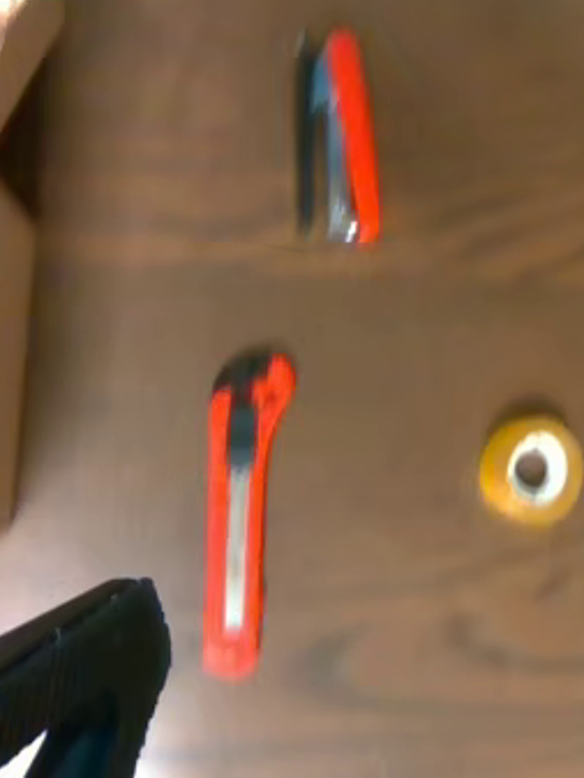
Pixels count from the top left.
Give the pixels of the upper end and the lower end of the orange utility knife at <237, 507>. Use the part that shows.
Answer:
<247, 350> and <227, 678>
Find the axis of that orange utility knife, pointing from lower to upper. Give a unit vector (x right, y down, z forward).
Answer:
x=0.05, y=-1.00, z=0.00
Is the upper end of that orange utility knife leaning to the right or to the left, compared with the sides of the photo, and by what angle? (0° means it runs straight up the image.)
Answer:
3 degrees right
